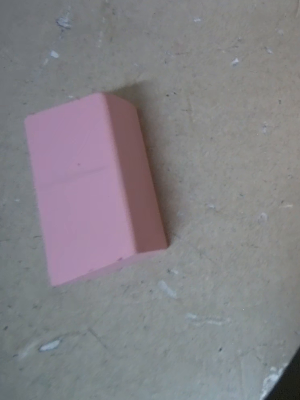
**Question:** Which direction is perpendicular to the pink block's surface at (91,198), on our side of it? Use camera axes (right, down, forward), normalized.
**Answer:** [-0.63, -0.09, -0.77]

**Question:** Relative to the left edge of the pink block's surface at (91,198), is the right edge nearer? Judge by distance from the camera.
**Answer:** yes

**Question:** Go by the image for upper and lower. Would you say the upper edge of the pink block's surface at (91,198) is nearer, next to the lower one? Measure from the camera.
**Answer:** no

